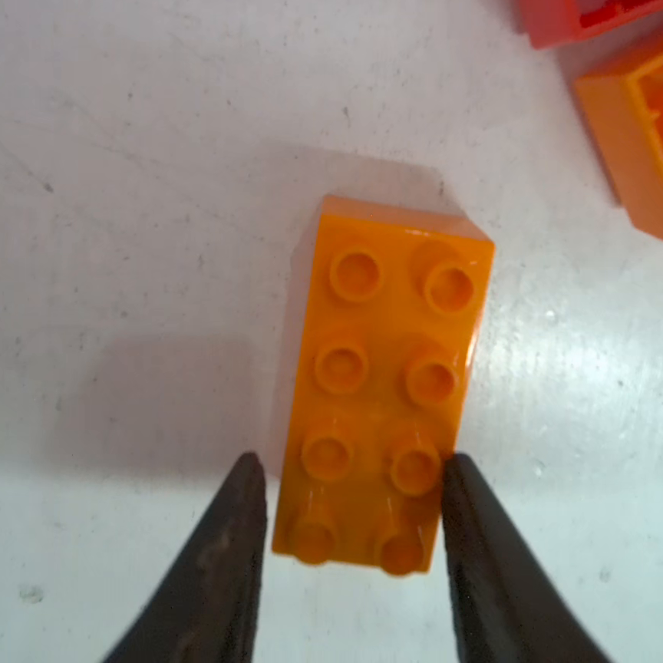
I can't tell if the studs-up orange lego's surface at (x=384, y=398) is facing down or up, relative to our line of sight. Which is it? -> Down
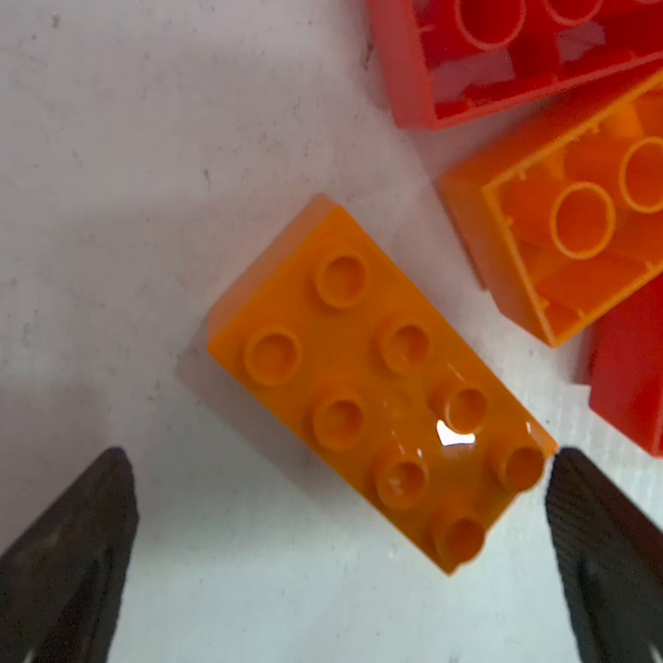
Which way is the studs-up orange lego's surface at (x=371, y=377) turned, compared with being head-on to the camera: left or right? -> Right
